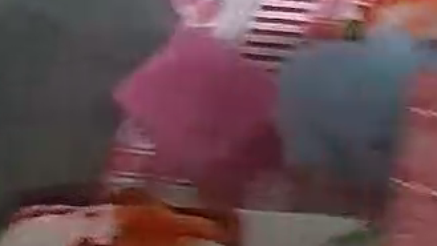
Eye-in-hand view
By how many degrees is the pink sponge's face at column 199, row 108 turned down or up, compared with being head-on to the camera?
up by 38°

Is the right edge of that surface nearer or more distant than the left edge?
nearer

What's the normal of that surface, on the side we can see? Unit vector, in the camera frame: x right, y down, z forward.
[-0.35, -0.56, -0.75]

